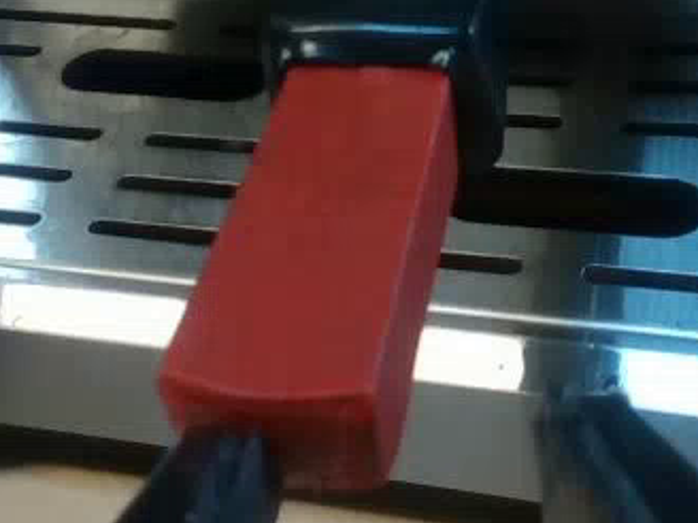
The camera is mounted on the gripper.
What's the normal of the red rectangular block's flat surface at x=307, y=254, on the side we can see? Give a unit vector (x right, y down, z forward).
(-0.10, -0.69, -0.72)
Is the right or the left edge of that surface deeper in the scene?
Left
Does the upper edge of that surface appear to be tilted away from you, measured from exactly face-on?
Yes
